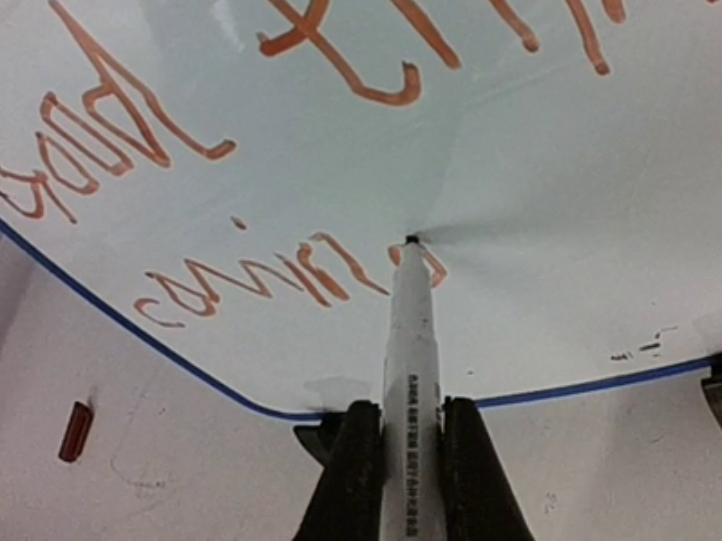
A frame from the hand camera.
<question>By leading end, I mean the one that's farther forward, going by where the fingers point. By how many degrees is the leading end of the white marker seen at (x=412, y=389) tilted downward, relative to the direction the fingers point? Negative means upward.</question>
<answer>11</answer>
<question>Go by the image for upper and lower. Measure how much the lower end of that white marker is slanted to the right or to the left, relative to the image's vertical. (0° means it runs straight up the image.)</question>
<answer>1 degree left</answer>
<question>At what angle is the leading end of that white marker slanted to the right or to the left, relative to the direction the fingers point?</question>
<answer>0 degrees</answer>
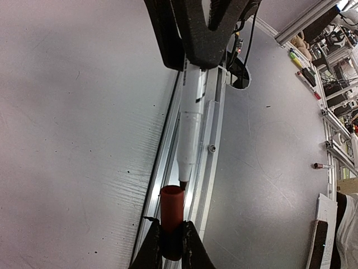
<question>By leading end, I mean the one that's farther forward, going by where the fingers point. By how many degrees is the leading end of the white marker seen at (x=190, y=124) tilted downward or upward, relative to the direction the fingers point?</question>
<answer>73 degrees up</answer>
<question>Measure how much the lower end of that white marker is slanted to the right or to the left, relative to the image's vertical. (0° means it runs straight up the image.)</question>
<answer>5 degrees left</answer>
